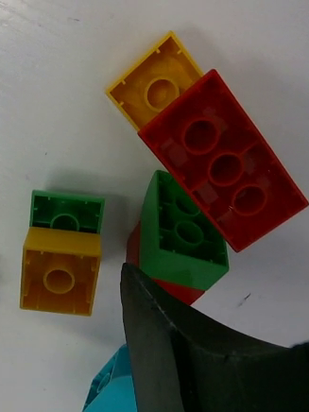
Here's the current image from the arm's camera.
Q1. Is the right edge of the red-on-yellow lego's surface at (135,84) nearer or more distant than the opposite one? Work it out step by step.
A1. Normal (right, down, forward): x=0.20, y=0.32, z=-0.93
Result: More distant

